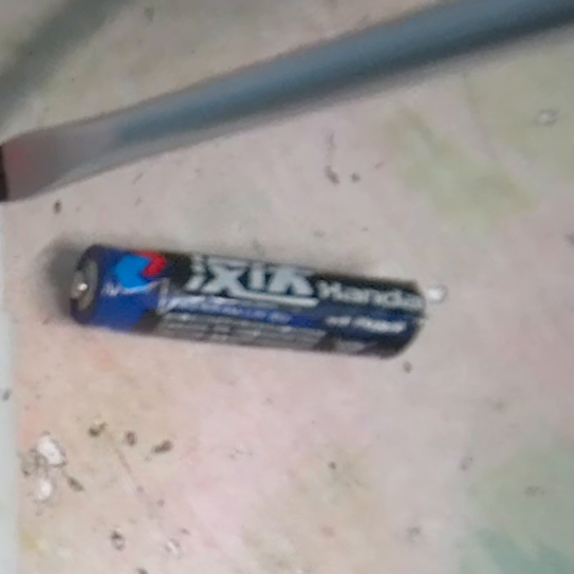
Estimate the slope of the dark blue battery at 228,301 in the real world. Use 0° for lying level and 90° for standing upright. 0°
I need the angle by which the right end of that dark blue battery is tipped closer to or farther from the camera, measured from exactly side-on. 32° farther from the camera
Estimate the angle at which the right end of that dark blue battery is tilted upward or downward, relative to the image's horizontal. 7° downward
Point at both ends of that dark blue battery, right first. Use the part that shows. 421,326 and 71,281
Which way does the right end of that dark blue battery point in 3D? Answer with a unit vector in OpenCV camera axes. [0.81, 0.17, 0.55]
